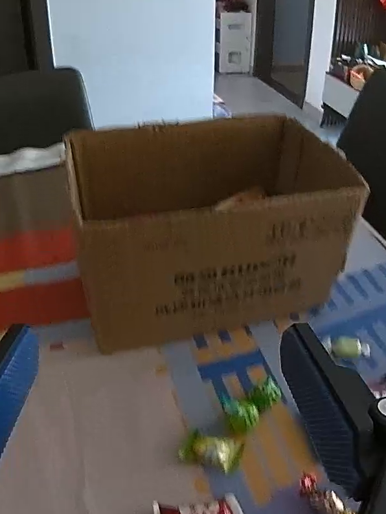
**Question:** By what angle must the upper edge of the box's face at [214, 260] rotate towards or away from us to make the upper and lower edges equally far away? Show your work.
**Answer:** Normal (right, down, forward): [0.27, 0.68, -0.68]
Result: turn it 46° away from us

